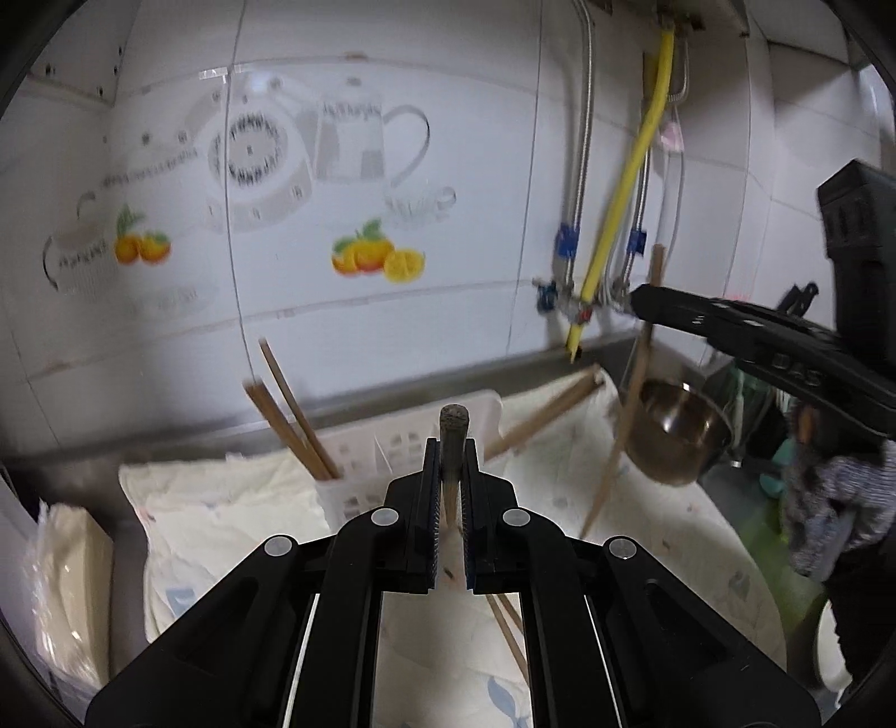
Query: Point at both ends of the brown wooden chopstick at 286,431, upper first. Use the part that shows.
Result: 247,379 and 327,481
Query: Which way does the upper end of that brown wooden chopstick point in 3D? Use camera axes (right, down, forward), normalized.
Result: x=-0.15, y=-0.72, z=-0.68
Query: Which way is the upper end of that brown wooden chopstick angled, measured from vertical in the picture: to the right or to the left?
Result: Left.
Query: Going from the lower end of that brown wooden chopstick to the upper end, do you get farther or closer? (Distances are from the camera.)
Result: Closer.
